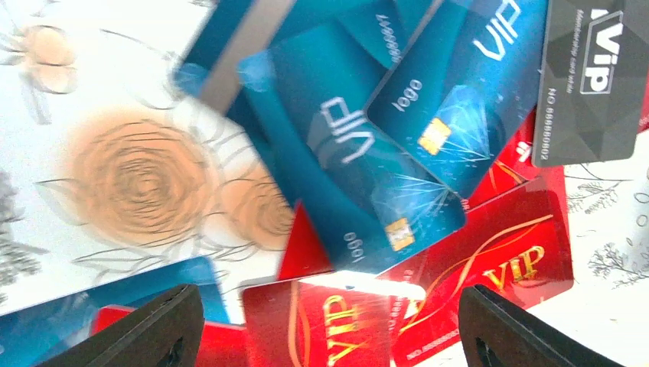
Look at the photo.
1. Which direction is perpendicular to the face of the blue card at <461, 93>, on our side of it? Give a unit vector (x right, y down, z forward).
(0.24, 0.19, -0.95)
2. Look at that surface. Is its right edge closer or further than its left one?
Further.
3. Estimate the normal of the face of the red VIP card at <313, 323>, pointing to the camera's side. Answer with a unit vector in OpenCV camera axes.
(0.22, 0.18, -0.96)
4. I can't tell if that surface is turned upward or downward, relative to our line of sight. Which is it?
Down.
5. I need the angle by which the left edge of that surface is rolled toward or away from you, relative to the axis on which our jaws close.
14 deg toward.
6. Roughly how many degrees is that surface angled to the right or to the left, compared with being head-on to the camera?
13 deg right.
